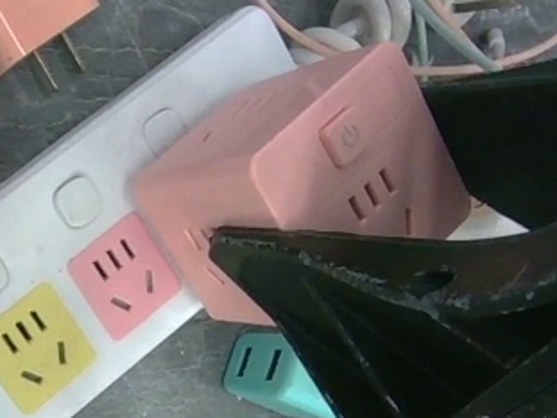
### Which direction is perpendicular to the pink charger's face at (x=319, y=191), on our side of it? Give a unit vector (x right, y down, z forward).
[0.66, -0.04, -0.75]

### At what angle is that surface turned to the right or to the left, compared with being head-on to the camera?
right by 44 degrees

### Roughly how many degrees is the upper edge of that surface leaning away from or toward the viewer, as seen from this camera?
away by 4 degrees

